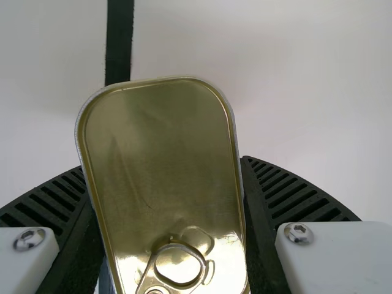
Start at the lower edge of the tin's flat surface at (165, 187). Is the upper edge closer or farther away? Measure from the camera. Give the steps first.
Normal (right, down, forward): (0.13, 0.09, -0.99)
Result: Closer
